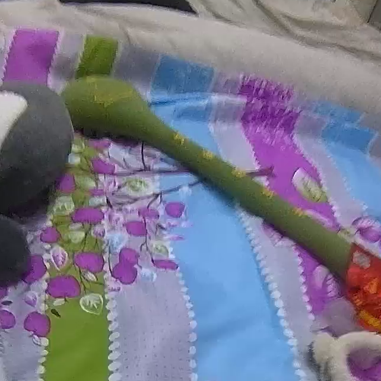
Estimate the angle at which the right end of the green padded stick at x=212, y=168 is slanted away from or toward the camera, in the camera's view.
28 degrees toward the camera
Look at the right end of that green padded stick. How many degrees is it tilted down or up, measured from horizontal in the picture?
33 degrees down
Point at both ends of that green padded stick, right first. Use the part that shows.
x=352, y=266 and x=67, y=83
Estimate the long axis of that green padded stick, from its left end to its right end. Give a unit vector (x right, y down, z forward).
[0.75, 0.52, -0.41]
